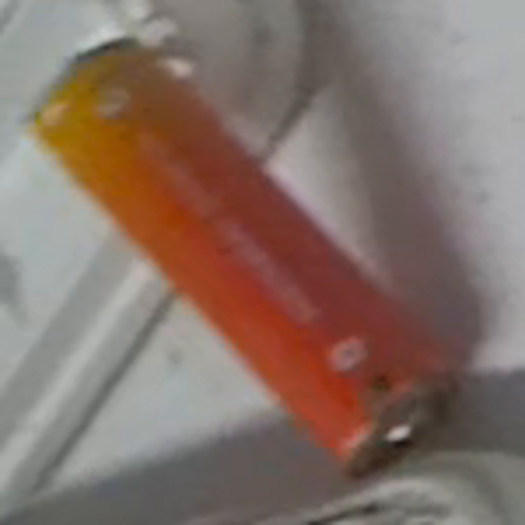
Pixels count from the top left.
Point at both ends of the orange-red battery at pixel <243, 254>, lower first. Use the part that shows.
<415, 438> and <69, 66>
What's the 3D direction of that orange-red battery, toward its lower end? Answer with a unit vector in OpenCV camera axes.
(0.61, 0.66, -0.43)
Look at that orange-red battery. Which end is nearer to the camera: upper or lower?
Lower.
